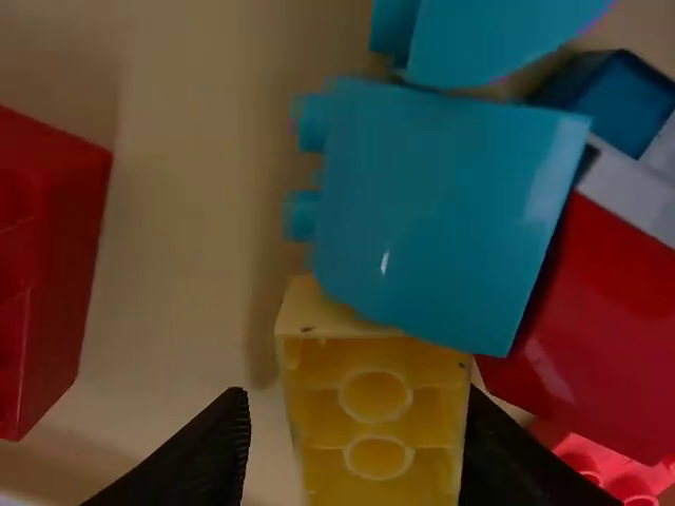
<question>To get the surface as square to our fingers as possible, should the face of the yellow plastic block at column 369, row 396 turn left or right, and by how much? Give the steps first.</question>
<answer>Normal (right, down, forward): x=-0.09, y=0.39, z=-0.92
Fingers: x=0.02, y=-0.43, z=0.90
Result: turn it right by 4 degrees</answer>
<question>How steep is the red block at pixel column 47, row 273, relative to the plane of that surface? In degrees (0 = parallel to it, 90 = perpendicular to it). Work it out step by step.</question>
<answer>Ends: upper column 57, row 118; lower column 37, row 436
Axis, lower to upper (right, down, forward): x=0.35, y=-0.84, z=-0.41
Other normal: x=-0.09, y=0.39, z=-0.92
Result: 1 degree</answer>
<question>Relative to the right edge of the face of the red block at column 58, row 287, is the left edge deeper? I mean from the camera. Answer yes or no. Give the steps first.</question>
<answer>Normal (right, down, forward): x=0.92, y=0.38, z=0.08
Result: no</answer>
